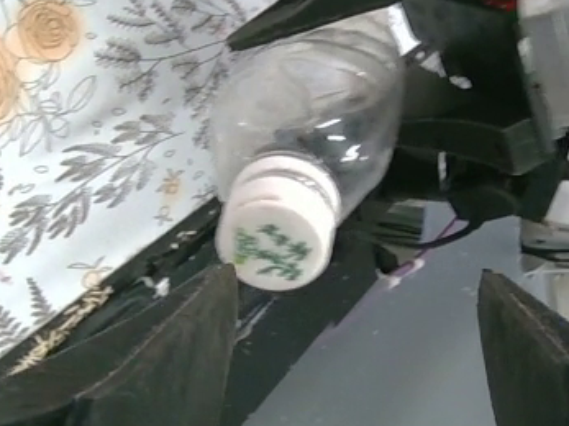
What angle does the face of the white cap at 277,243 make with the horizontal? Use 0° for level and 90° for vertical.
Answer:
60°
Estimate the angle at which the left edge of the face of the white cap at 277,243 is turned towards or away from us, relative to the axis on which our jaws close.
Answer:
away from us by 2°
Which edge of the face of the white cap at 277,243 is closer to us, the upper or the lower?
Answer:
the upper edge
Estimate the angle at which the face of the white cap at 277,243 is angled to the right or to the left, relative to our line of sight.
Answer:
to the left by 10°
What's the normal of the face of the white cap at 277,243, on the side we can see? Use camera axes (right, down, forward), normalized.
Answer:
x=-0.15, y=0.46, z=-0.88
